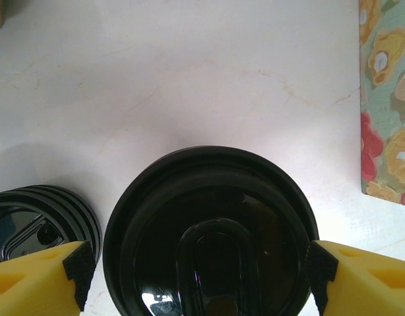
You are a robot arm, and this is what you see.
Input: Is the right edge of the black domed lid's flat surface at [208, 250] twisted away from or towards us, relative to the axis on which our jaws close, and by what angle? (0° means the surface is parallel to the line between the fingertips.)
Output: 0°
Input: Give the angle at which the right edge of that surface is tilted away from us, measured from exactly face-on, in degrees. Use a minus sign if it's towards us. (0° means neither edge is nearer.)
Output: 2
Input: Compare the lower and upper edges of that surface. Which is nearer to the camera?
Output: upper
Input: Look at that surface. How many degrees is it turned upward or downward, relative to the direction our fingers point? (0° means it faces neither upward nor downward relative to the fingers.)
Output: 21° up
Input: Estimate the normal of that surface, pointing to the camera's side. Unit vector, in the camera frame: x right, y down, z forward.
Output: x=0.02, y=0.07, z=-1.00
